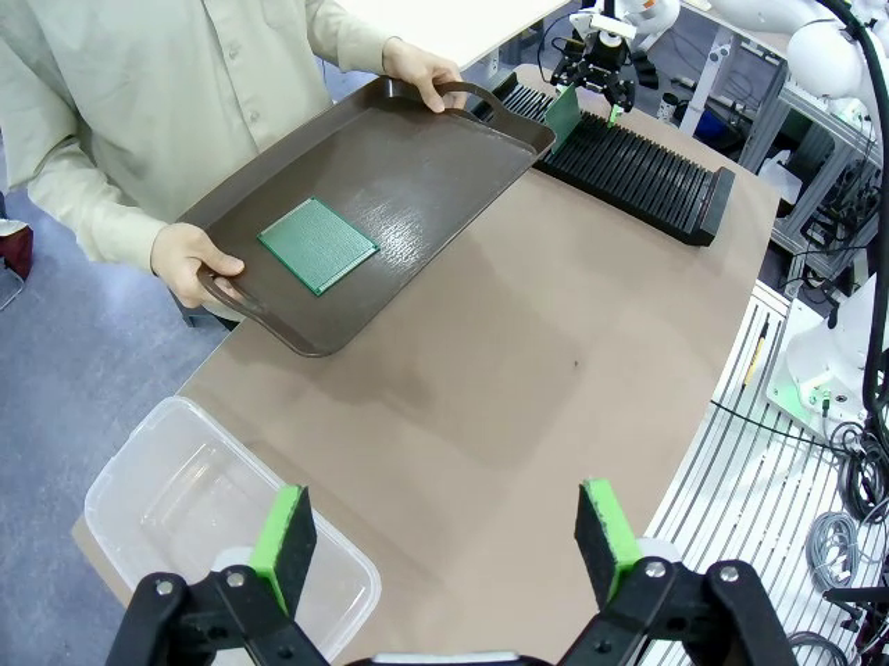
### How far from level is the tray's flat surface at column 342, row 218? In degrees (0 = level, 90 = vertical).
6°

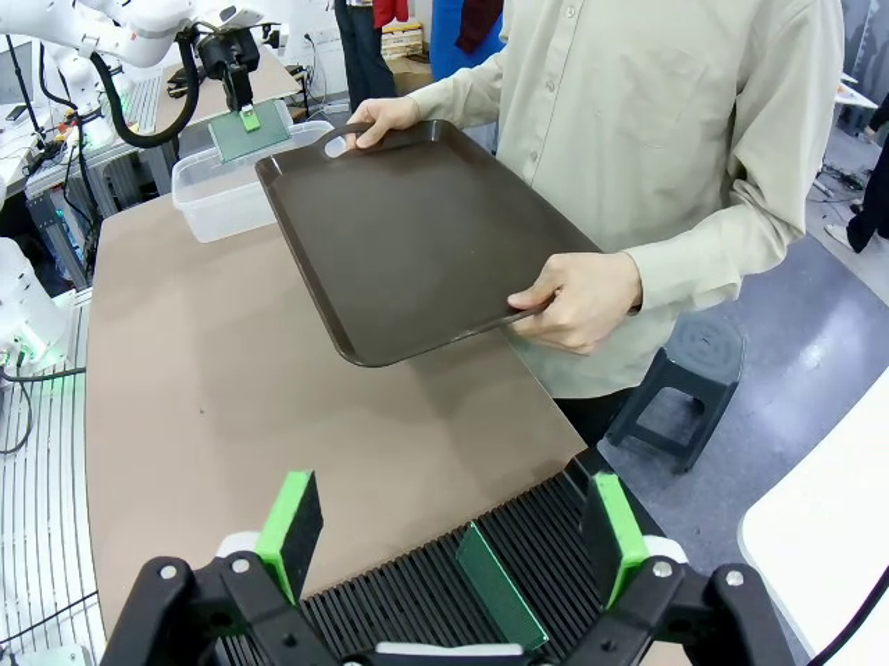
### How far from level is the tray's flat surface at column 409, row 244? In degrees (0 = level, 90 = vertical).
3°

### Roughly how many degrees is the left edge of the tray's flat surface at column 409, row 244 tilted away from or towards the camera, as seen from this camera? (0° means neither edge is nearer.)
1° towards

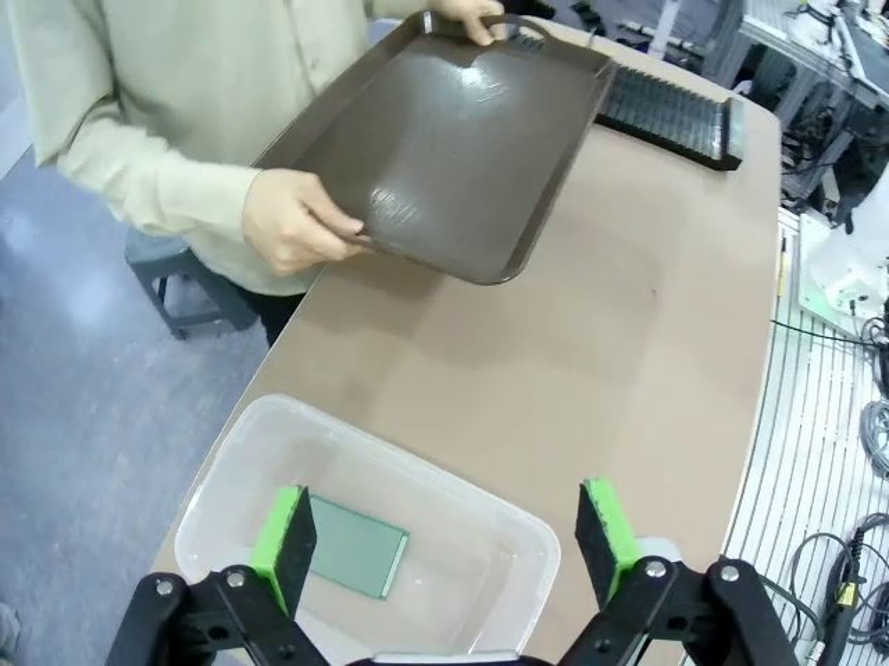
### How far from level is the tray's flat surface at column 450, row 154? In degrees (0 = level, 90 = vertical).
5°

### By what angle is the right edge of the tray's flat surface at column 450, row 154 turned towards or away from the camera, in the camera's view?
5° towards

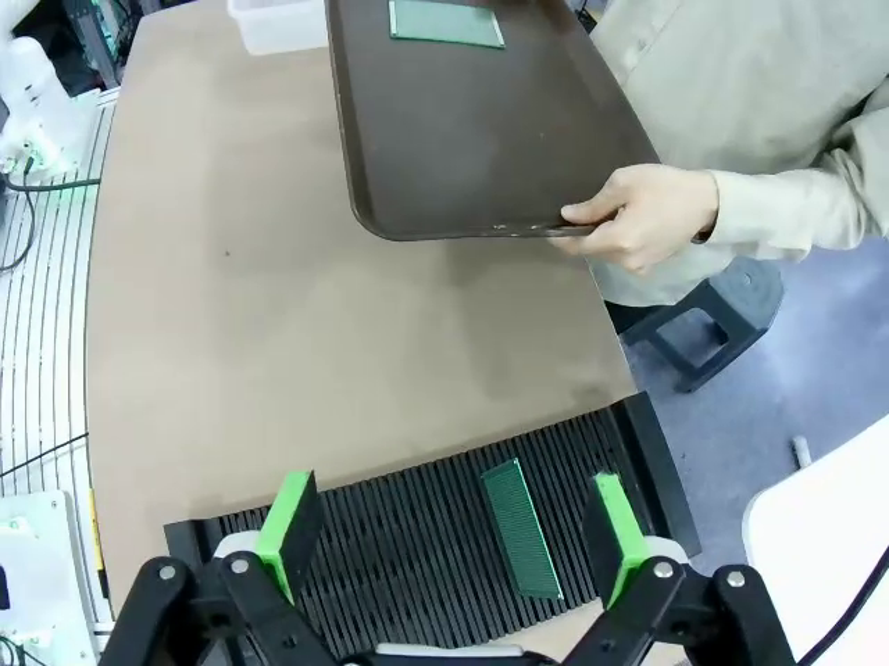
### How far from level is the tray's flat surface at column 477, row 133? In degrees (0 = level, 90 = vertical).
6°

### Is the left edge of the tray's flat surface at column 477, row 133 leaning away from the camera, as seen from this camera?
no

